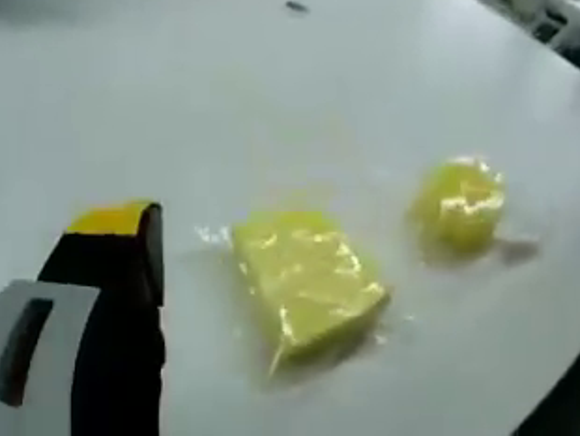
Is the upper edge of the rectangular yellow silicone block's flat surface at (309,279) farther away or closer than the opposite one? Farther away
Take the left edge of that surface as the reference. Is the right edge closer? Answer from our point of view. No
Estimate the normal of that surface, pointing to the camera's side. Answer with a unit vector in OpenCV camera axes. (0.21, -0.55, -0.81)
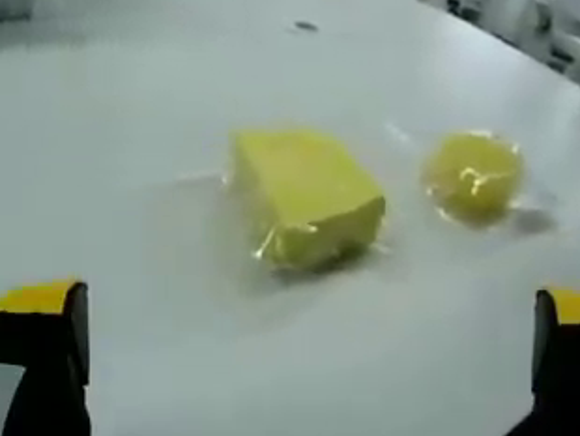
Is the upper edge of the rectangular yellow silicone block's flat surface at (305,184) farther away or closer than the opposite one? Farther away
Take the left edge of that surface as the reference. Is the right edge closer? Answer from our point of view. No
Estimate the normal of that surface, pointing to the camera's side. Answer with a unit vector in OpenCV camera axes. (0.17, -0.68, -0.71)
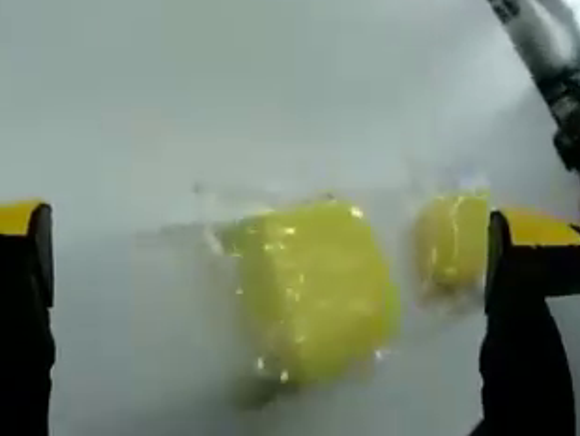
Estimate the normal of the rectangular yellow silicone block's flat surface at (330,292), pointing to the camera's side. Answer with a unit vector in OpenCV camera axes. (0.59, -0.22, -0.78)
